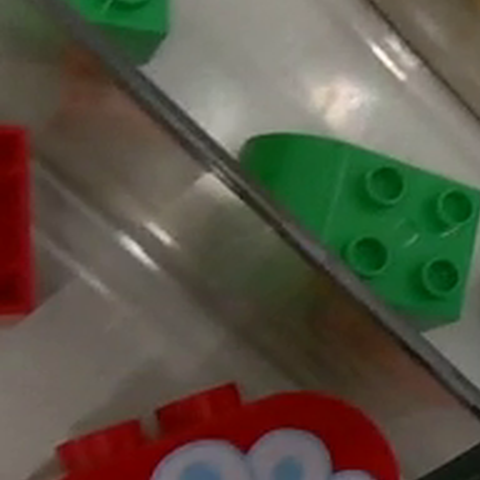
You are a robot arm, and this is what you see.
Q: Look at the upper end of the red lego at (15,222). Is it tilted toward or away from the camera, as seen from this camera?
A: Away from the camera
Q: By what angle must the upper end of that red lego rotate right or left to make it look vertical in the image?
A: Turn it right by 2°
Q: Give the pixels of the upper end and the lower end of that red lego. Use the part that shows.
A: (12,126) and (18,318)
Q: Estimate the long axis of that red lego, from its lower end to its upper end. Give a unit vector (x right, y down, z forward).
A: x=-0.04, y=-0.99, z=0.13
